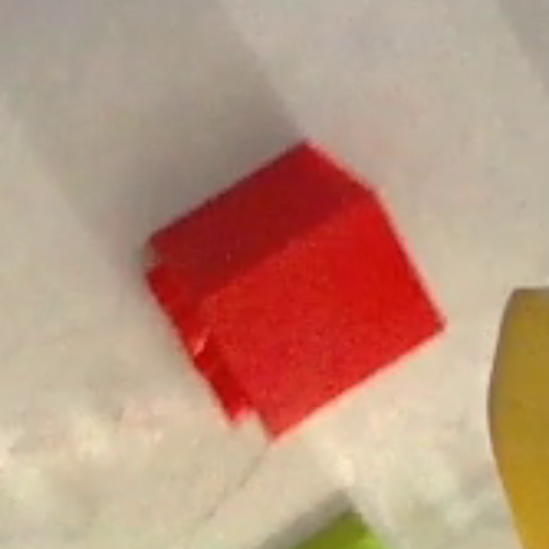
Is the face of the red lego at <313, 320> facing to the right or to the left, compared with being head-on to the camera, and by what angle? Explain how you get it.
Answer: Normal (right, down, forward): x=0.33, y=0.36, z=-0.87
Result: to the right by 23 deg
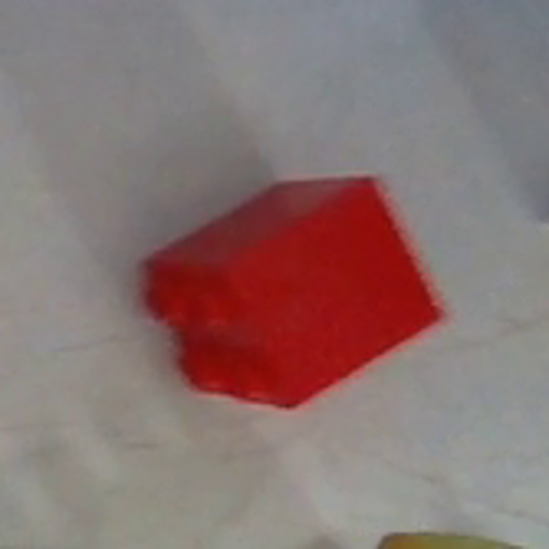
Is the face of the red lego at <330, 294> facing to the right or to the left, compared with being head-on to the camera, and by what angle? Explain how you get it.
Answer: Normal (right, down, forward): x=0.51, y=0.00, z=-0.86
Result: to the right by 33 deg
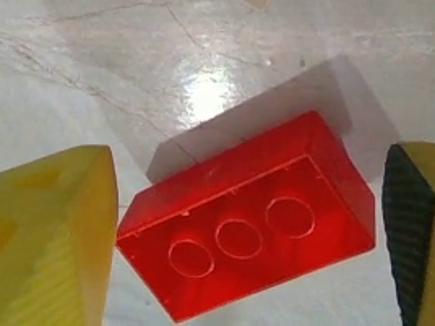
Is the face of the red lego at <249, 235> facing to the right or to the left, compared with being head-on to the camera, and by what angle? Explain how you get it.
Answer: Normal (right, down, forward): x=-0.22, y=0.59, z=-0.78
Result: to the left by 14 deg
